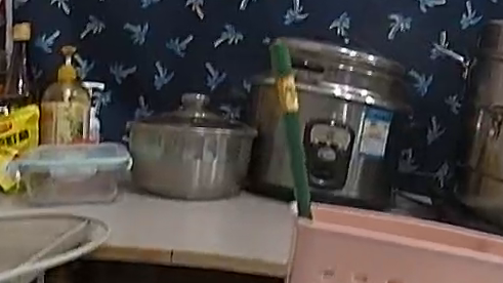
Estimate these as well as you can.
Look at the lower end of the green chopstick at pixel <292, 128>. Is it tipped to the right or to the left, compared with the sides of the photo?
To the right.
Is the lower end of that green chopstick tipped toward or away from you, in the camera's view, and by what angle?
2 degrees away from me.
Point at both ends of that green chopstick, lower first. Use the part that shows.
<305, 219> and <278, 40>
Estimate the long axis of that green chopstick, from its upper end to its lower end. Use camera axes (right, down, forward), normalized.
x=0.15, y=0.99, z=0.05
